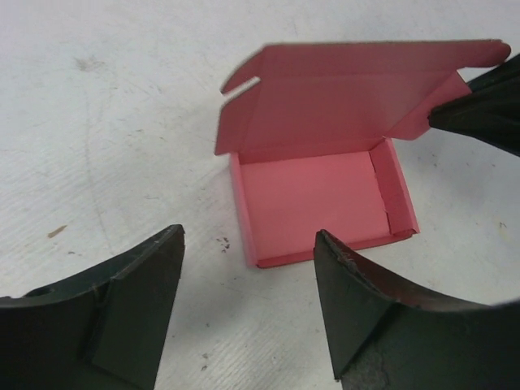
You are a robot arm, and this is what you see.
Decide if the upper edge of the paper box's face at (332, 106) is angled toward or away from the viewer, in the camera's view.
toward the viewer
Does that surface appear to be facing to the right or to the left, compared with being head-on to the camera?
to the right
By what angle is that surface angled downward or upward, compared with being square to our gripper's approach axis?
downward by 25°
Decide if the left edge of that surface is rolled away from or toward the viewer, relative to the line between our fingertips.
toward the viewer
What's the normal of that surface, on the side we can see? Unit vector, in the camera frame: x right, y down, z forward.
[0.19, 0.95, -0.26]
